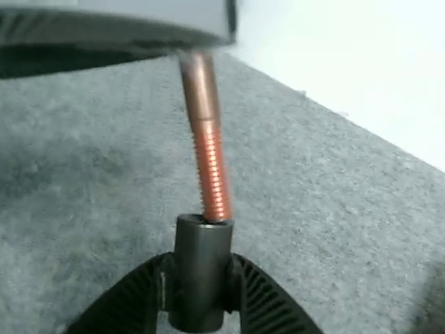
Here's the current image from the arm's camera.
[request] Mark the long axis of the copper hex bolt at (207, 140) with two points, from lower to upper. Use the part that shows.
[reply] (219, 221) and (195, 52)
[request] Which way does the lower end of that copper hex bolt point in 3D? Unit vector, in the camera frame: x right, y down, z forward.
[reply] (0.13, 0.98, 0.17)
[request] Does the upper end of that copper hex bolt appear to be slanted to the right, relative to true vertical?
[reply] No.
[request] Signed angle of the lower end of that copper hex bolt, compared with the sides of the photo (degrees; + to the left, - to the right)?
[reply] -8
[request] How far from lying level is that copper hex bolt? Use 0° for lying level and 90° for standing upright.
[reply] 56 degrees.
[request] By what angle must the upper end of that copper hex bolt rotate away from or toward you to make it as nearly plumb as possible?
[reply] Turn it toward me by 28 degrees.
